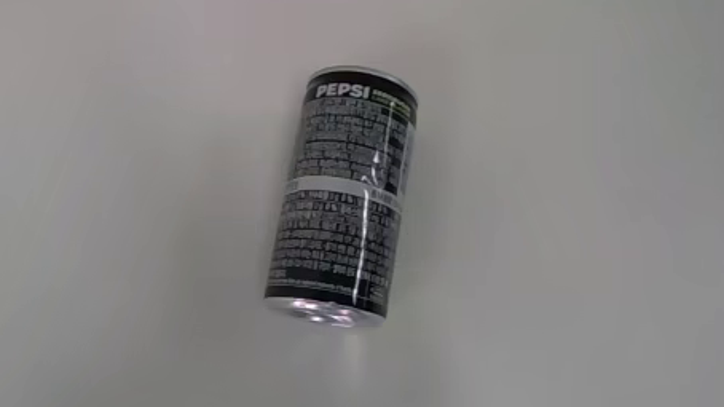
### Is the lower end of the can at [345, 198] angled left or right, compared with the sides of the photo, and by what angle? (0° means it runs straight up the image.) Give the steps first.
Ends: lower [325, 323]; upper [366, 68]
Result: left by 9 degrees

